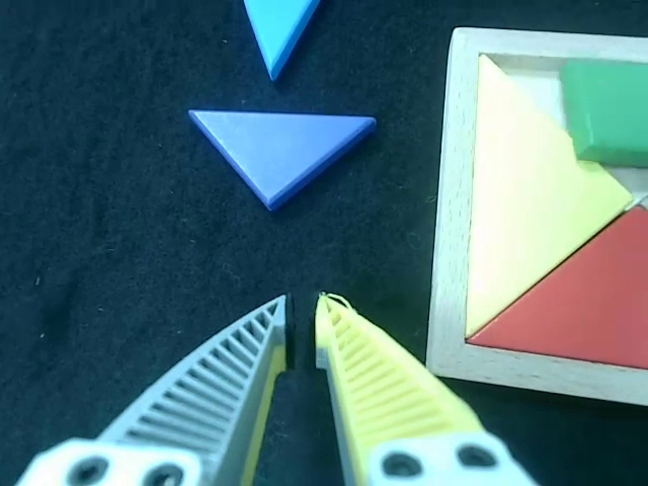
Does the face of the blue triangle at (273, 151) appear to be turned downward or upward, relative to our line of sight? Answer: Up.
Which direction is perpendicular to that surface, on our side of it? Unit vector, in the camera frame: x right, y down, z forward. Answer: [-0.07, -0.23, -0.97]
